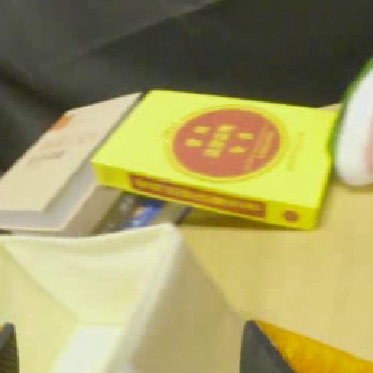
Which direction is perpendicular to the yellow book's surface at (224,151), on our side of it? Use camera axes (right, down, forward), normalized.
[-0.15, -0.66, -0.73]
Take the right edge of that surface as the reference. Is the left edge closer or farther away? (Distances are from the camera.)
farther away
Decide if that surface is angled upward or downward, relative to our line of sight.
upward
